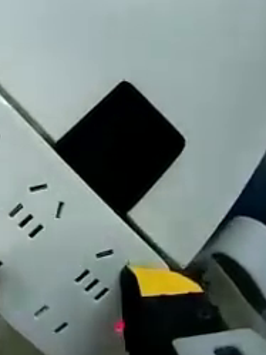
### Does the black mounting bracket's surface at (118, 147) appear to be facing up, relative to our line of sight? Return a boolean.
True

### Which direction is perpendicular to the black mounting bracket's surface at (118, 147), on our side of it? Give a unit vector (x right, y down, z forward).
[0.30, -0.09, -0.95]

